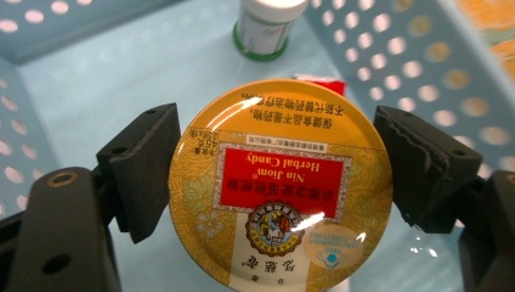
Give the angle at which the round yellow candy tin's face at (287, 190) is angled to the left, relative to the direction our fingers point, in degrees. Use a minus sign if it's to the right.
0
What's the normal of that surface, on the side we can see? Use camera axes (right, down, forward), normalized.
(-0.01, 0.00, -1.00)
